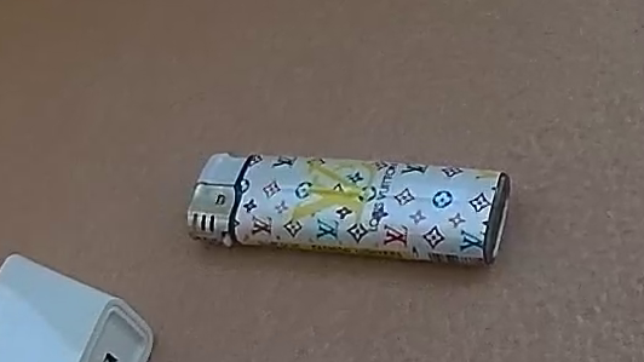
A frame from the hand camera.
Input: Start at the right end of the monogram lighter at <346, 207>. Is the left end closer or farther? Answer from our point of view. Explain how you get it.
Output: Ends: left <188, 195>; right <506, 223>
Axis, right to left (right, down, forward): x=-0.89, y=-0.08, z=0.46
Result: Farther.
